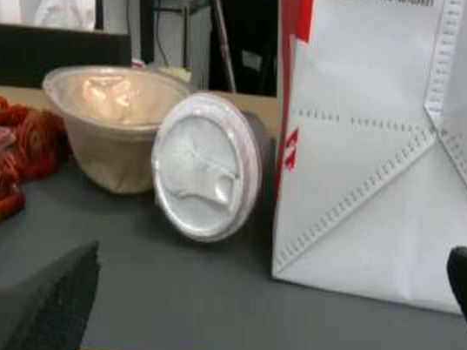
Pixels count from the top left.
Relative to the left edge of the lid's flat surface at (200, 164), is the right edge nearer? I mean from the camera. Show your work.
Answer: Normal (right, down, forward): [-0.22, 0.10, -0.97]
Result: yes
